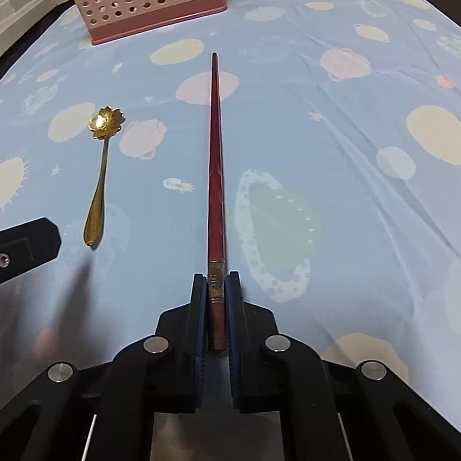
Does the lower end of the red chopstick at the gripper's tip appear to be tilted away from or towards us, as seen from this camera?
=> Towards
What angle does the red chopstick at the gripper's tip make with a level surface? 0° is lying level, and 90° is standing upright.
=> 3 degrees
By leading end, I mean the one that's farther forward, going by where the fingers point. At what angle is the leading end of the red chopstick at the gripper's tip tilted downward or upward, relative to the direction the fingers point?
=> Up by 38 degrees
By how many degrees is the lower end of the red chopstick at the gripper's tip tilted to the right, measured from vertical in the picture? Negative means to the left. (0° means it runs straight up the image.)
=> 0
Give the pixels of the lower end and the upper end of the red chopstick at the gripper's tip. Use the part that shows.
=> 216,354 and 215,52
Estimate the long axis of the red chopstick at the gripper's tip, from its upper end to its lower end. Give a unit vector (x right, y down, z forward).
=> (0.03, 0.84, -0.55)
